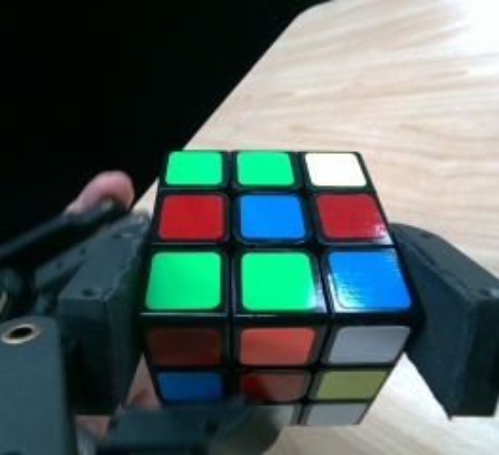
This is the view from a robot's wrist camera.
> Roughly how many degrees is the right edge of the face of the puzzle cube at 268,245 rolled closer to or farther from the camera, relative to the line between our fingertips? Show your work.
Normal (right, down, forward): (0.07, -0.67, -0.74)
Line between the fingertips: (1.00, 0.01, 0.04)
Result: 2 degrees farther.
